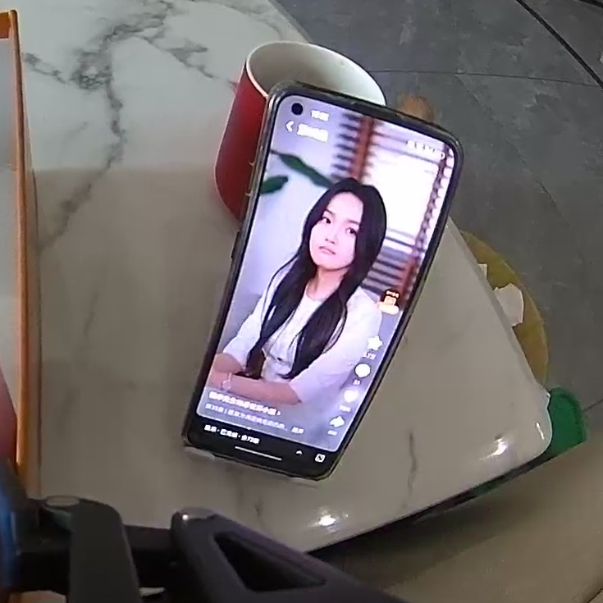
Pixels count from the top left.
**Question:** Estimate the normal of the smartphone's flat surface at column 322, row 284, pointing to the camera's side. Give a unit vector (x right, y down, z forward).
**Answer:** [0.07, 0.45, -0.89]

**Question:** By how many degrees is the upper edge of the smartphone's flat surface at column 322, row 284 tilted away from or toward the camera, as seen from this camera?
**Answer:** 25° toward

